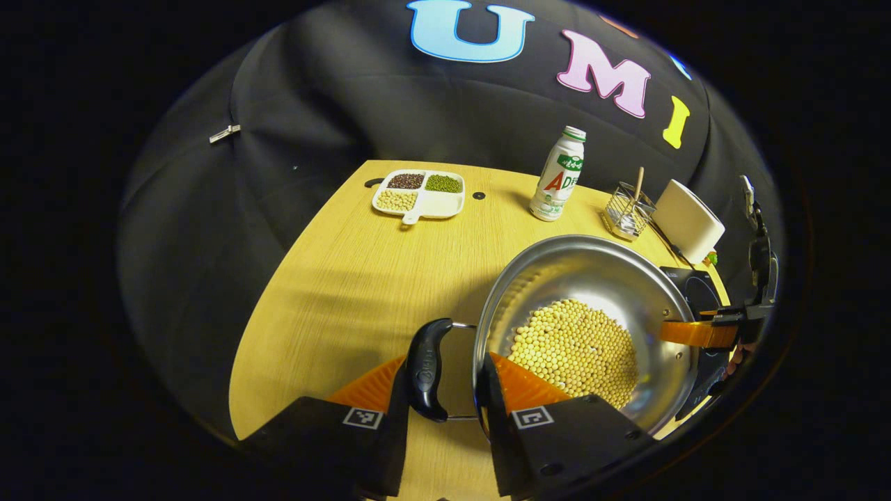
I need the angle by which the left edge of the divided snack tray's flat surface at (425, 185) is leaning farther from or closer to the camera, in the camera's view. Closer to the camera by 5 degrees
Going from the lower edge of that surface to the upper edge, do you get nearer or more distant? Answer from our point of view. More distant
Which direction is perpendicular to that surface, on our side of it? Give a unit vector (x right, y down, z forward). (0.10, -0.66, -0.75)
